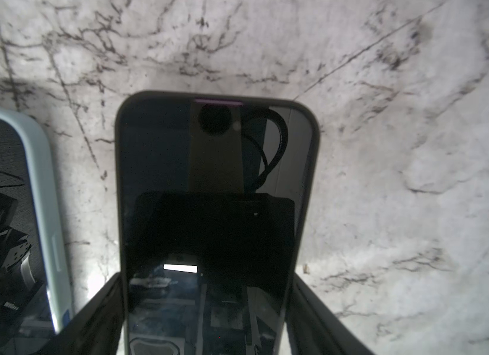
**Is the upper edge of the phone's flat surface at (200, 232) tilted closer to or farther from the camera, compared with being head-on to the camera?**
closer to the camera

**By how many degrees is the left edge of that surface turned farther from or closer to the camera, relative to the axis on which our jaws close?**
0°

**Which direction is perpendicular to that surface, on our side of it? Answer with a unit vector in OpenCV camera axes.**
x=0.20, y=0.21, z=-0.96

